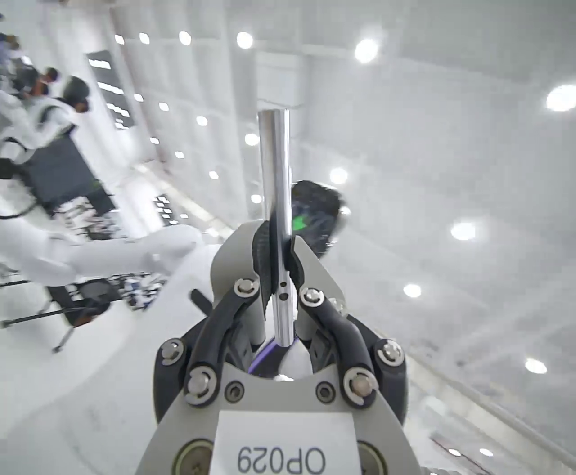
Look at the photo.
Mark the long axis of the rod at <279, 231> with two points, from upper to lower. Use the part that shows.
<273, 109> and <284, 347>

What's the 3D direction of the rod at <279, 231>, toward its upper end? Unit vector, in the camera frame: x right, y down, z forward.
x=-0.03, y=-0.94, z=-0.33

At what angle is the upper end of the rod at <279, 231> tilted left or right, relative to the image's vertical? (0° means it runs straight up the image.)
3° left

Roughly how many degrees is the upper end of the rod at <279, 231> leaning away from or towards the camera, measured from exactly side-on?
23° towards the camera

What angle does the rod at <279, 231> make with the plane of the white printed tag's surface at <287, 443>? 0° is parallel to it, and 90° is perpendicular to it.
72°

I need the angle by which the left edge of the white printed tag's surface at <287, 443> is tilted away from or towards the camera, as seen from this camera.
3° towards the camera

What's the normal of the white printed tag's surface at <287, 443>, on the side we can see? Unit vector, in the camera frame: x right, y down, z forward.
x=0.04, y=-0.80, z=-0.60

